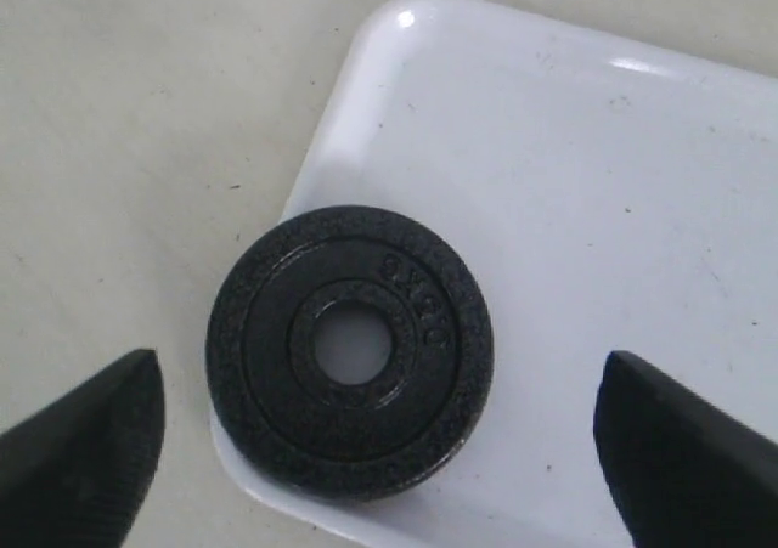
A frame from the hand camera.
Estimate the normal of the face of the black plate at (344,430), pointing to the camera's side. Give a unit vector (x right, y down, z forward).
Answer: [0.05, -0.19, -0.98]
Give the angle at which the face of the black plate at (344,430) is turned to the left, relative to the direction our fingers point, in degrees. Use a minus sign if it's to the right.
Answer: -1
